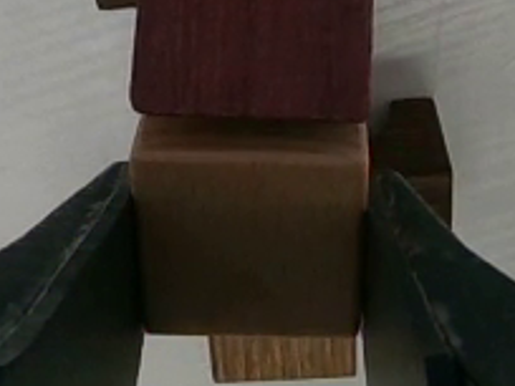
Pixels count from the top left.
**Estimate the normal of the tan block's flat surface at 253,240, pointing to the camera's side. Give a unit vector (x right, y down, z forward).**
x=-0.05, y=0.56, z=-0.83

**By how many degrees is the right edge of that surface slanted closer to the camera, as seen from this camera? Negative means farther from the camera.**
3

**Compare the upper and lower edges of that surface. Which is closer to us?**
upper

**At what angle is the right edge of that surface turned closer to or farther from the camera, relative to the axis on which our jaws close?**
closer by 1°

